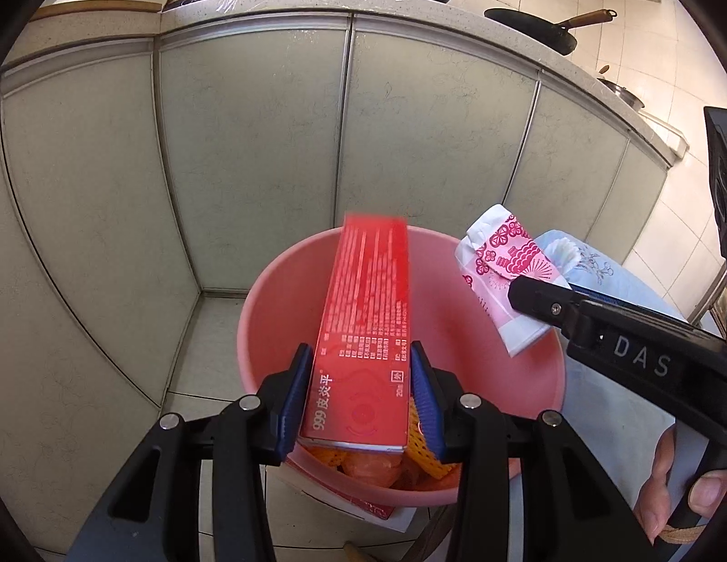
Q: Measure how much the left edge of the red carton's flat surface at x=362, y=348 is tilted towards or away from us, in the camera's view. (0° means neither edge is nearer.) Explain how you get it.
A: Normal (right, down, forward): [0.04, -0.61, -0.79]
Result: towards by 3°
